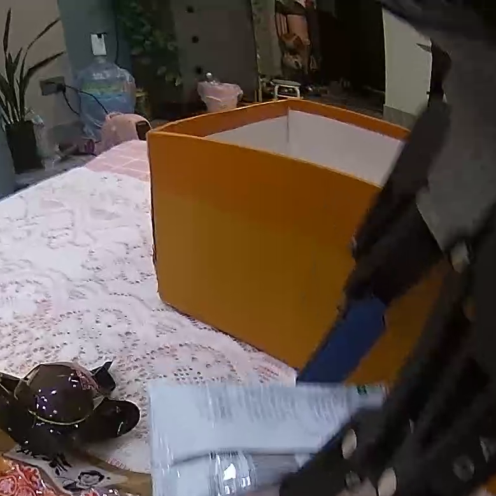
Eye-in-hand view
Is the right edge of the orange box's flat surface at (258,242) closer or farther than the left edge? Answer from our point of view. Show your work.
Normal (right, down, forward): [-0.47, 0.34, -0.82]
Result: Closer.
